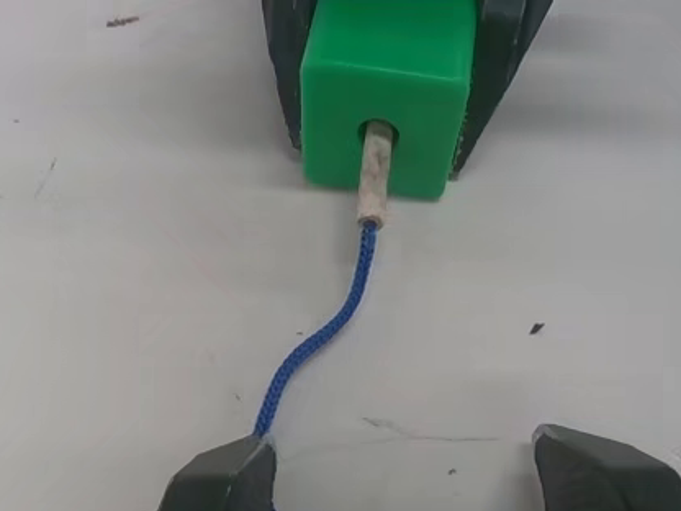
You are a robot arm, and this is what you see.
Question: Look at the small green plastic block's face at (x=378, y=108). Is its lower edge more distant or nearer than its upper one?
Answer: More distant.

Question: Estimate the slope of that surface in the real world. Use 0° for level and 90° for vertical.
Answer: 88 degrees.

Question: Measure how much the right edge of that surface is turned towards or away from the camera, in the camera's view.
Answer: Towards the camera by 6 degrees.

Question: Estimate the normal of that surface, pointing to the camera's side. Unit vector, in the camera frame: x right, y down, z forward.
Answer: x=-0.12, y=0.76, z=-0.64

